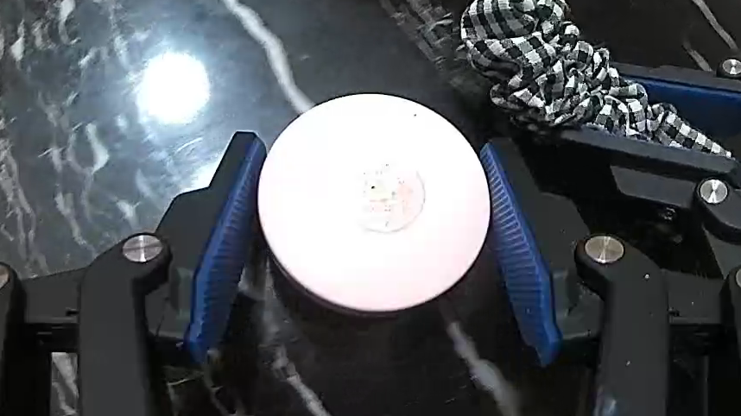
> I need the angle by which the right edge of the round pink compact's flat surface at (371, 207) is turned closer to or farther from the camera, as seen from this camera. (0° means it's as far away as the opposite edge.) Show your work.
Normal (right, down, forward): x=0.11, y=-0.23, z=-0.97
Result: 6 deg farther from the camera.
